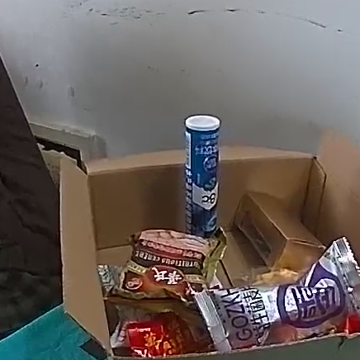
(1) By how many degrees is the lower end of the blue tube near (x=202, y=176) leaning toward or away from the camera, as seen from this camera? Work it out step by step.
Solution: Ends: lower (x=201, y=237); upper (x=202, y=115)
Axis, upper to lower (right, down, forward): (0.01, 0.89, 0.46)
Result: 27° away from the camera.
